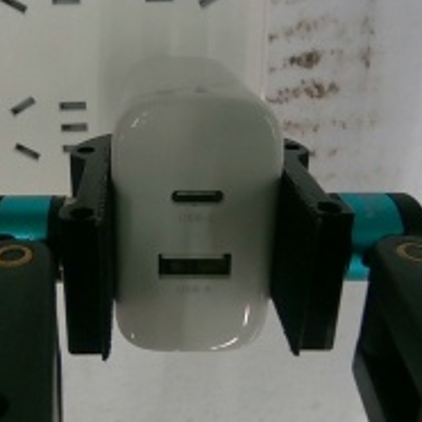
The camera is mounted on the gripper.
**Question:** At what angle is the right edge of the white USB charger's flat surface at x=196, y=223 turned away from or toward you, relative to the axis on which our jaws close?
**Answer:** 1 degree toward

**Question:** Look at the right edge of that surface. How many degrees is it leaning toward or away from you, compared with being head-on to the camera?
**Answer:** 7 degrees away

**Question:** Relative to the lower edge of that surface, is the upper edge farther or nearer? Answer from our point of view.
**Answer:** nearer

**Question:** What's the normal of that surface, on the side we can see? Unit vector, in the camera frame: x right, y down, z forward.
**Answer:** (0.14, 0.37, -0.92)

